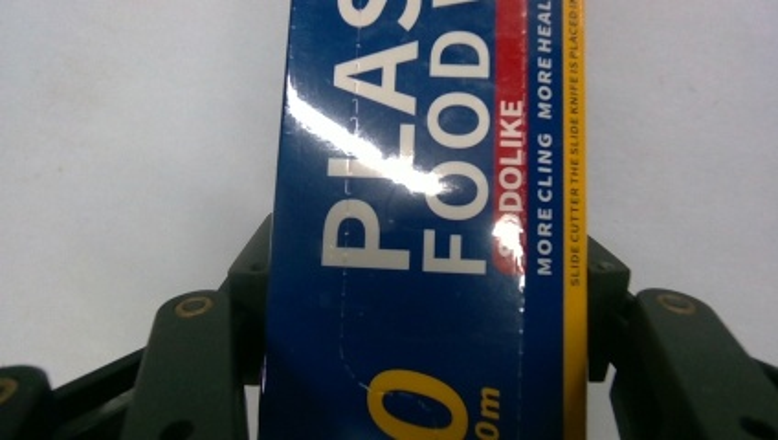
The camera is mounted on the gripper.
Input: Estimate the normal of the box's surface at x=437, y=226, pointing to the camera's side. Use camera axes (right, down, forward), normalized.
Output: x=-0.06, y=-0.08, z=-0.99
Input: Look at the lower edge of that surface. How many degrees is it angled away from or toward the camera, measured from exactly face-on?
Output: toward the camera by 4°
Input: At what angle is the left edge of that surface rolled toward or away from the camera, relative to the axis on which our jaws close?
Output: away from the camera by 4°
